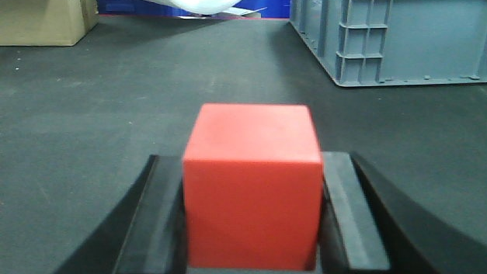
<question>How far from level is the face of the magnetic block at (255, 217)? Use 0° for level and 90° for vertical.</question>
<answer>88°</answer>
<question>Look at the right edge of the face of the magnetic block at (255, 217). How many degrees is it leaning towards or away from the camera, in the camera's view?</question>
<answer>Away by 2°</answer>
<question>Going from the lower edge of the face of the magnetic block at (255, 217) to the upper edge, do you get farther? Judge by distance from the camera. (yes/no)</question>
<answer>No</answer>
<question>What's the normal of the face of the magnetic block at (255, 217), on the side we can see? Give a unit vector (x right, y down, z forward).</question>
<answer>(0.00, 0.56, -0.83)</answer>
